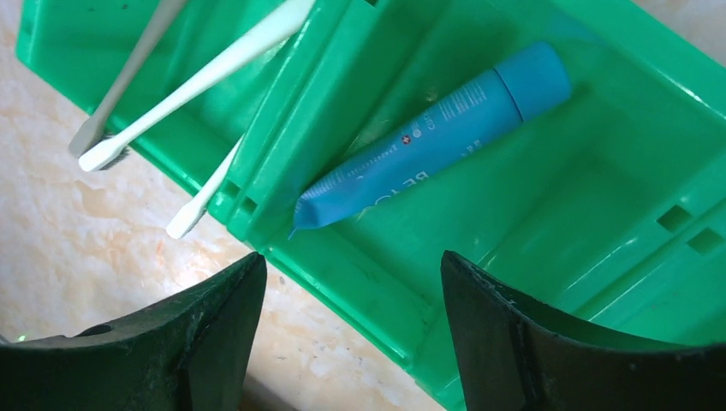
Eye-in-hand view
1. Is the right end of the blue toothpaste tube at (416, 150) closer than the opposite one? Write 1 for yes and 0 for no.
1
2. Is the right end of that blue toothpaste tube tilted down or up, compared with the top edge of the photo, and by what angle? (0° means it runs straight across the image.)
up by 30°
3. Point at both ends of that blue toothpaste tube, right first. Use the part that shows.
(562, 65) and (291, 223)
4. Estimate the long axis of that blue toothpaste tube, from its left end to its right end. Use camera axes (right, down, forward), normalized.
x=0.82, y=-0.45, z=-0.36
